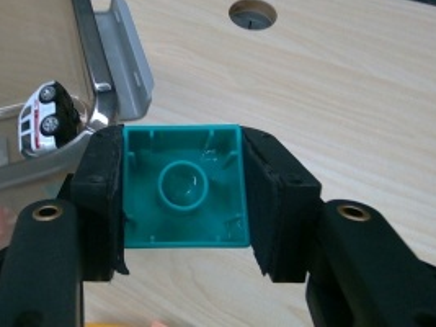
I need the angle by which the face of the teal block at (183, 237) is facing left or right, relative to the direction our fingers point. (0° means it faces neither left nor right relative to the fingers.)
3° left
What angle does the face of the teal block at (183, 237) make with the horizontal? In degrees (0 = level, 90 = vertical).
13°
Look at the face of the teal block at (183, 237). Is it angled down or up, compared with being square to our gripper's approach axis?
up
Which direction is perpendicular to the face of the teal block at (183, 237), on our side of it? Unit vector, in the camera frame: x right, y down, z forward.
x=0.14, y=-0.23, z=-0.96
